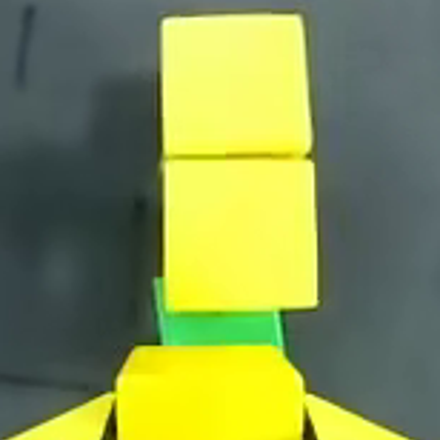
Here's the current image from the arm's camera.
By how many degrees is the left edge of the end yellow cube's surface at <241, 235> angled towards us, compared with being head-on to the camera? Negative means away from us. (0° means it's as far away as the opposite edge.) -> 4
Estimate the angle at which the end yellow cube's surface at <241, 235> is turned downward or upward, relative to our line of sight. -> 3 degrees up
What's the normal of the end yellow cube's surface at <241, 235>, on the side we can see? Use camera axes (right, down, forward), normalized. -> [0.03, -0.07, -1.00]
